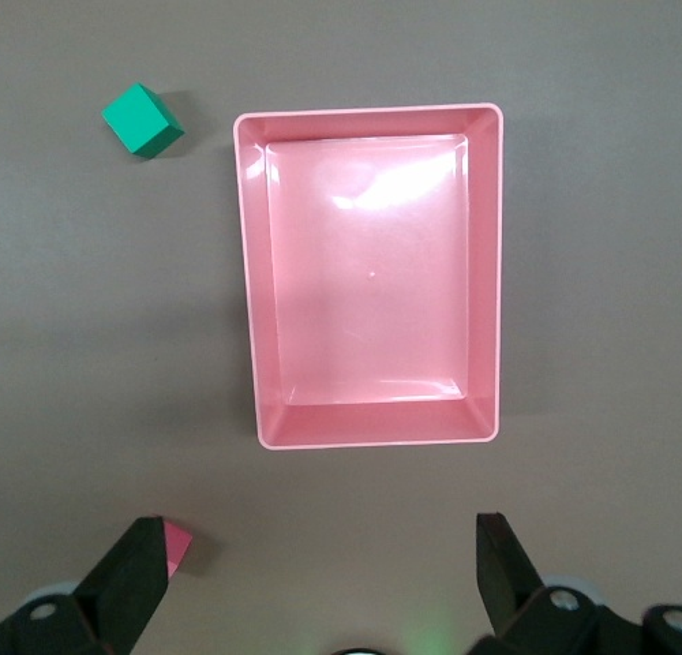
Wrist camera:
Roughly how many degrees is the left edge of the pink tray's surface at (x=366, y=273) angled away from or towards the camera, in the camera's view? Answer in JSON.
{"direction": "none", "degrees": 0}
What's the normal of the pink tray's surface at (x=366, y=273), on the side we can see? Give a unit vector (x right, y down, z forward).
[-0.05, 0.21, -0.98]
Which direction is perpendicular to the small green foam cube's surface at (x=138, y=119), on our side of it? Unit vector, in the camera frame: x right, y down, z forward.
[-0.02, 0.27, -0.96]
